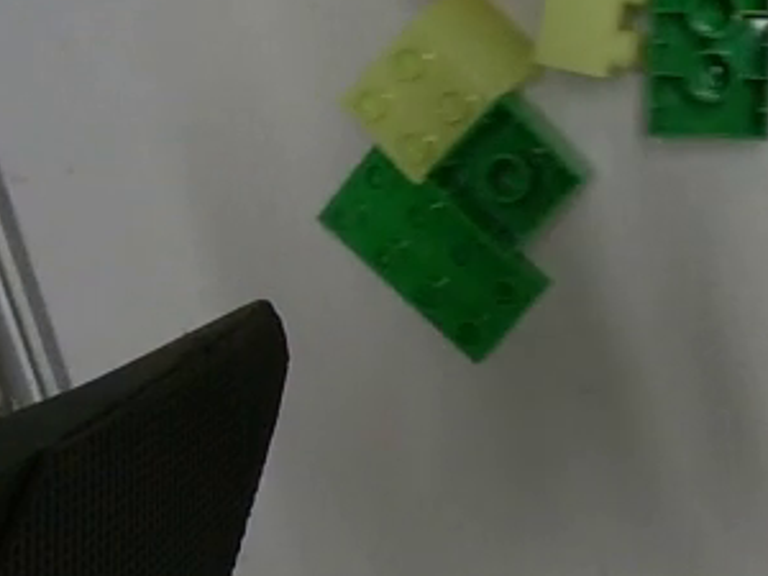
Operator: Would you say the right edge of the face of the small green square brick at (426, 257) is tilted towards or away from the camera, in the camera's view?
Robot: Towards.
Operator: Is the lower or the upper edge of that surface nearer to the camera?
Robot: Upper.
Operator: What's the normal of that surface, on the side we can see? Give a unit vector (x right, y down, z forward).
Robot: [-0.44, 0.28, -0.85]
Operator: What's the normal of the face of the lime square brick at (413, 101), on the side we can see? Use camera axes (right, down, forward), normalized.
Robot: [-0.39, 0.16, -0.91]
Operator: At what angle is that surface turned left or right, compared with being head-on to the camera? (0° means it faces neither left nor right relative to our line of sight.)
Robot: 21° left.
